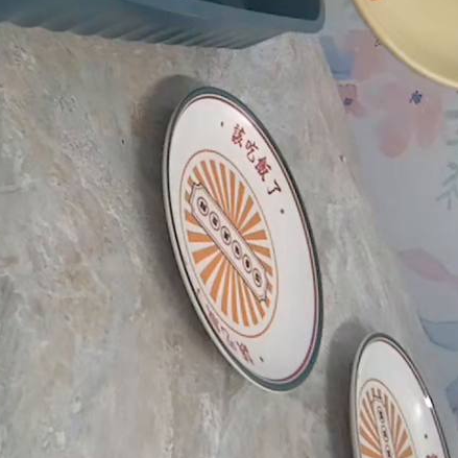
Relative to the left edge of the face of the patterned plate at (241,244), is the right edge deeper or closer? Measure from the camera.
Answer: Deeper
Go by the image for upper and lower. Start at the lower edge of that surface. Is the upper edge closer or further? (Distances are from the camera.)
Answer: Further
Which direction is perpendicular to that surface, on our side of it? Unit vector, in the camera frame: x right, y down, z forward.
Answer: x=0.84, y=-0.26, z=-0.48
